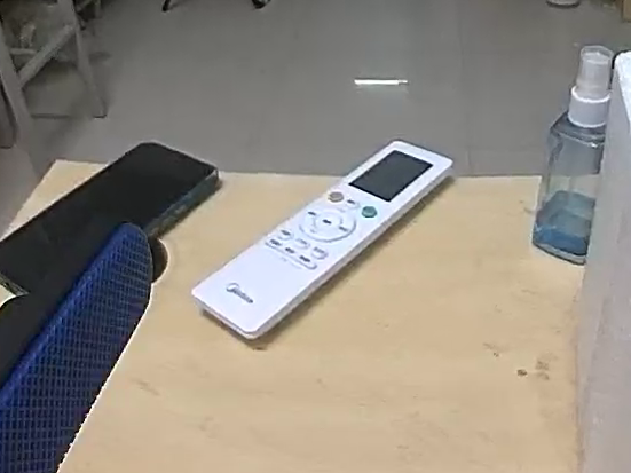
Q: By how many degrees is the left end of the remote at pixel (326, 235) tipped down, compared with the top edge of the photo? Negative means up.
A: 39
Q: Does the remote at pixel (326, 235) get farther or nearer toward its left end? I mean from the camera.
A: nearer
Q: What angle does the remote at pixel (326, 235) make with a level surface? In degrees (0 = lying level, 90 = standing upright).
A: 0°
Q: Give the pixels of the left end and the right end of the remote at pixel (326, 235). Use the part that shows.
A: (214, 324) and (438, 144)
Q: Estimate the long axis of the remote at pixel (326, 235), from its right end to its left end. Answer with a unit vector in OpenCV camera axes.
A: [-0.66, 0.53, -0.53]
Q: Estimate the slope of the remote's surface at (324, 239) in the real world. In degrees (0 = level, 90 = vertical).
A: 2°
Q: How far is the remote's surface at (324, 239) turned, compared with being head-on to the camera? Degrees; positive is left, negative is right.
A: 4
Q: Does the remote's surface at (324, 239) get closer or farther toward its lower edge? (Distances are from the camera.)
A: closer
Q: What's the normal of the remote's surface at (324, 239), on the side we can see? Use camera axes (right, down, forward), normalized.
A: [-0.06, -0.74, -0.67]
